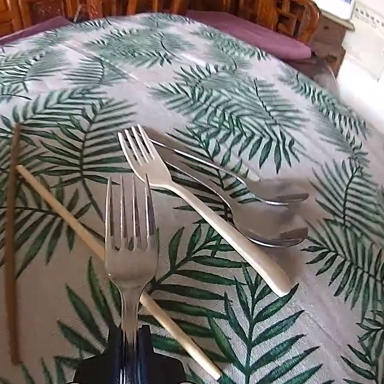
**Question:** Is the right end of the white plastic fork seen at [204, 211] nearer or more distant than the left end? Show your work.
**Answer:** Ends: right [288, 292]; left [113, 138]
Axis, left to right (right, down, forward): x=0.70, y=0.57, z=-0.43
Result: nearer

